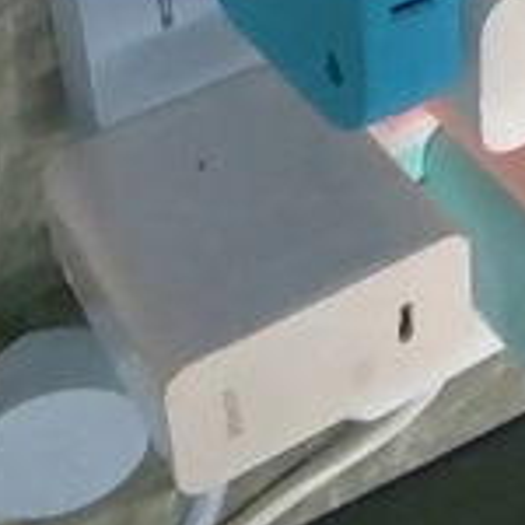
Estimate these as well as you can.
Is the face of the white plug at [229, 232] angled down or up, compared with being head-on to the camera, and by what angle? 43° up
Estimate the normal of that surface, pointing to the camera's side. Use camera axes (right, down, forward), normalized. (-0.11, -0.67, -0.74)
